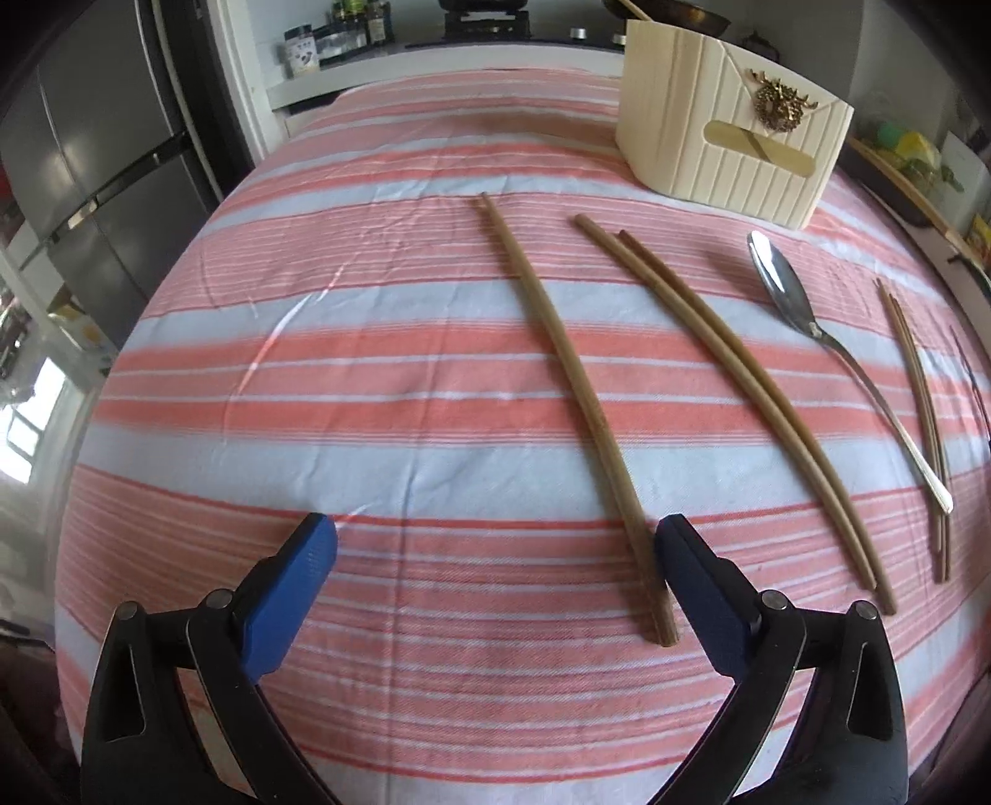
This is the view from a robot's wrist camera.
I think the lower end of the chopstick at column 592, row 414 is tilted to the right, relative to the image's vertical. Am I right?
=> Yes.
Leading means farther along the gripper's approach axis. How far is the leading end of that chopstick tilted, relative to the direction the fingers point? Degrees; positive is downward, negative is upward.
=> -45
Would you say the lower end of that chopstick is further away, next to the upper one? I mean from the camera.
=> No.
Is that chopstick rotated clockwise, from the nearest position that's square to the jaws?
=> No.
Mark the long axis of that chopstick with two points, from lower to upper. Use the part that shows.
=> column 675, row 643 and column 484, row 193
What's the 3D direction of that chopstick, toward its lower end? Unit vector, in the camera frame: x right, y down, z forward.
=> (0.25, 0.83, -0.49)
